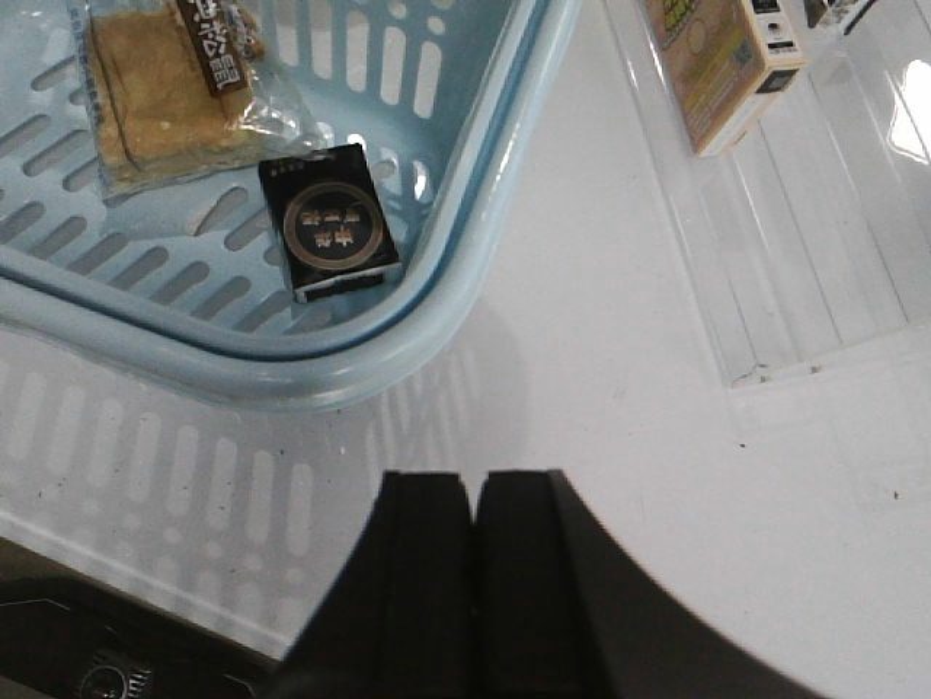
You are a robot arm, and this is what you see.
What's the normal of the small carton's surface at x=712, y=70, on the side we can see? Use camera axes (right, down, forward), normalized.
x=-0.96, y=0.18, z=-0.20
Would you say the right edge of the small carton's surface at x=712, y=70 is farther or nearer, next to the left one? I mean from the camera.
Nearer.
